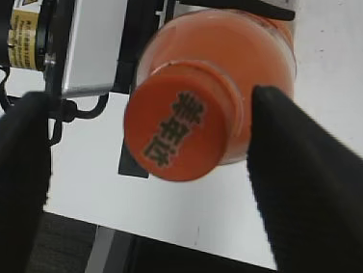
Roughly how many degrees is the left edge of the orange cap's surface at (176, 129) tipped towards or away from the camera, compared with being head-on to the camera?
15 degrees away
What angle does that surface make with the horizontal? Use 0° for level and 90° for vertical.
6 degrees
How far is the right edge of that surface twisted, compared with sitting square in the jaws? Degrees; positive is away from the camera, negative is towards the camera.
-19
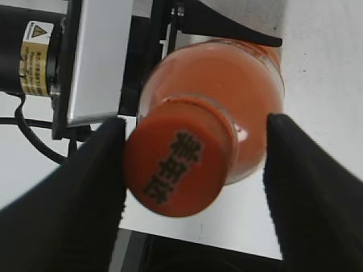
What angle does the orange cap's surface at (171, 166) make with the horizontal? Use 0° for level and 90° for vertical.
8 degrees
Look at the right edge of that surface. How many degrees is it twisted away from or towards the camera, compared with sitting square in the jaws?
8 degrees towards
